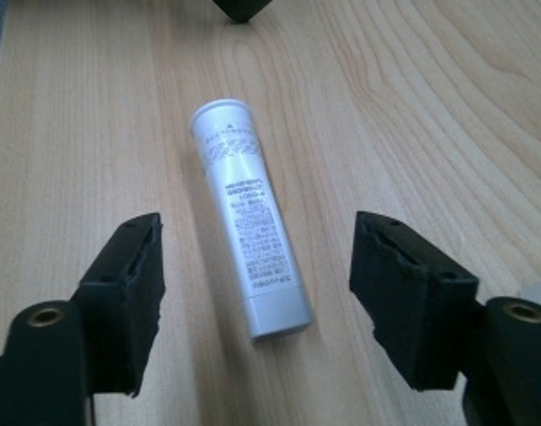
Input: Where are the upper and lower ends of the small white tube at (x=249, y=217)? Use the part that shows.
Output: (x=215, y=100) and (x=284, y=335)
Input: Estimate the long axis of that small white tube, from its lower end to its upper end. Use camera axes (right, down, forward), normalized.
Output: [-0.28, -0.88, 0.39]
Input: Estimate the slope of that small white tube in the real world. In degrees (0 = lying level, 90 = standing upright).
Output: 3°
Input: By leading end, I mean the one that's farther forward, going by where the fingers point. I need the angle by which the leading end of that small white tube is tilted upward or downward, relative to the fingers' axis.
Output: up by 47°
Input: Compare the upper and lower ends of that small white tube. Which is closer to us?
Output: lower
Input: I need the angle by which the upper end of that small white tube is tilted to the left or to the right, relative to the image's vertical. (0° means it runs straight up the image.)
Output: left by 16°
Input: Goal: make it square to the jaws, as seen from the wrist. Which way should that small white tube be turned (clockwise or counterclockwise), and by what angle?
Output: turn it CW by 18°
